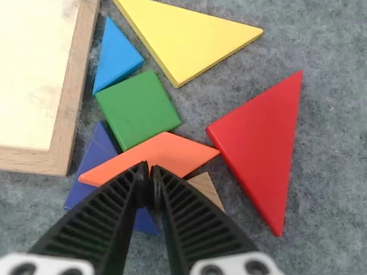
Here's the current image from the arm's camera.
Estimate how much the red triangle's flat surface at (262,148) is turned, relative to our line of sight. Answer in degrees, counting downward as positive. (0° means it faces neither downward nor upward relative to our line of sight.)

-11

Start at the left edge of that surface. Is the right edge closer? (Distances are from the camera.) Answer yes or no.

No.

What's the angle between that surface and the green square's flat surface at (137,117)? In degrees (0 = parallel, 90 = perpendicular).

4°.

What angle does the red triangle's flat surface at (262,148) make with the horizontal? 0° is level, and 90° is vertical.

2°.

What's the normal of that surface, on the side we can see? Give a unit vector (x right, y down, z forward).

(0.21, -0.20, -0.96)

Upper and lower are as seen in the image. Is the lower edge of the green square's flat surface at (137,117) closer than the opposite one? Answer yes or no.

Yes.

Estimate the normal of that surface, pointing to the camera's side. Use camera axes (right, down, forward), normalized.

(0.22, -0.14, -0.97)

